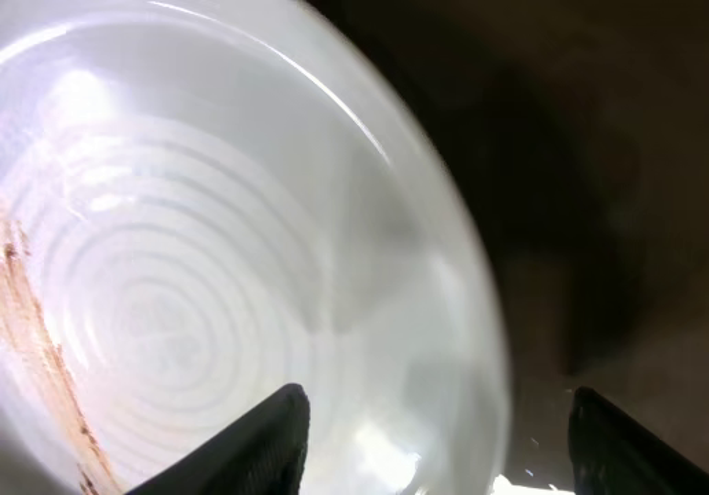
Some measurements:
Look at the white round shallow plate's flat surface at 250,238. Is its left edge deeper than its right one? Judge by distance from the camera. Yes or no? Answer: yes
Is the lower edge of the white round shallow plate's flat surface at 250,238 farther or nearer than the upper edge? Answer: farther
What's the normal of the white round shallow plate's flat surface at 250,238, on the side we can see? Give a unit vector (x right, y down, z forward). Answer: (-0.36, 0.25, -0.90)
